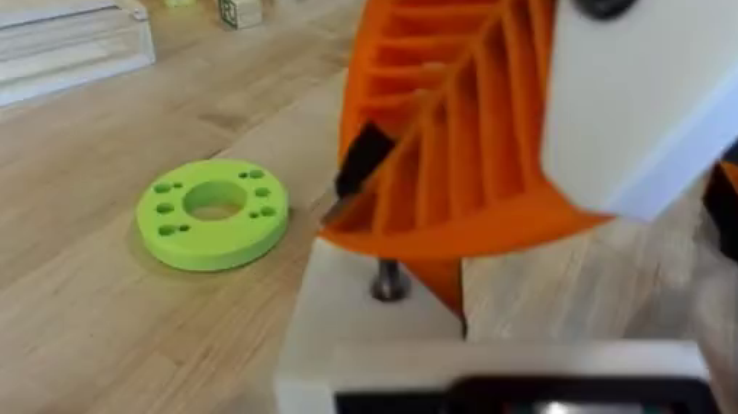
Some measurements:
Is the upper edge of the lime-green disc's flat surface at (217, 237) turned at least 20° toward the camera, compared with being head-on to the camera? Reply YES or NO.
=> NO
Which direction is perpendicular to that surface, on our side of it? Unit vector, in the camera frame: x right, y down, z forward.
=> [0.08, -0.71, -0.70]
